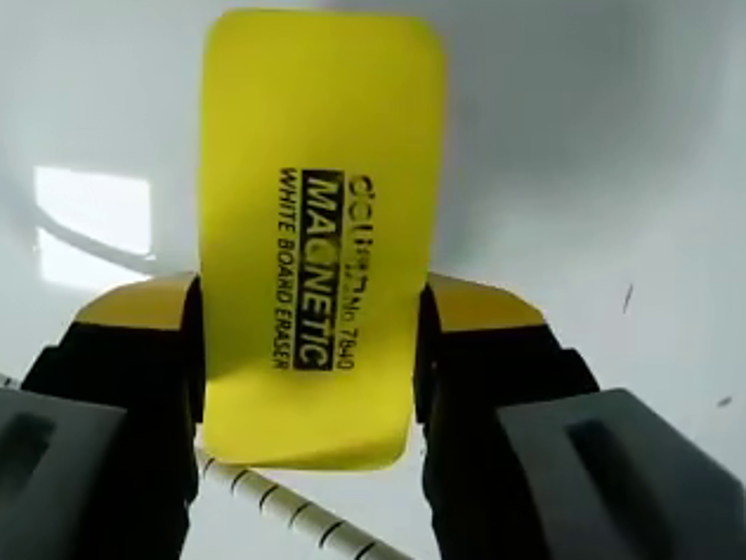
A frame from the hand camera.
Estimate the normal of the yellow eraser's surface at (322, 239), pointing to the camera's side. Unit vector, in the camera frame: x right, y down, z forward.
x=0.13, y=0.36, z=-0.92
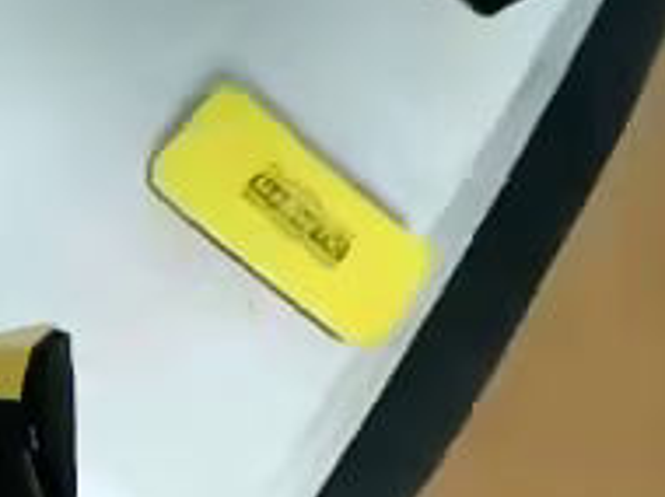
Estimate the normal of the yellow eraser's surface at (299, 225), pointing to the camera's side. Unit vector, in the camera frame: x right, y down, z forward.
x=0.31, y=-0.01, z=-0.95
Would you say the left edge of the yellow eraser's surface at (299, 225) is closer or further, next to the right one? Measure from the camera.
closer
